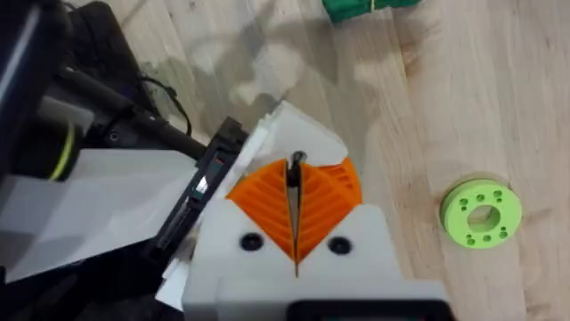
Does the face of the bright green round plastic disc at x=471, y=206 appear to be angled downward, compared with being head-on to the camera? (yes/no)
yes
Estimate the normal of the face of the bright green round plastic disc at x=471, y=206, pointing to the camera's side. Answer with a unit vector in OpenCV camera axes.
x=-0.07, y=0.33, z=-0.94
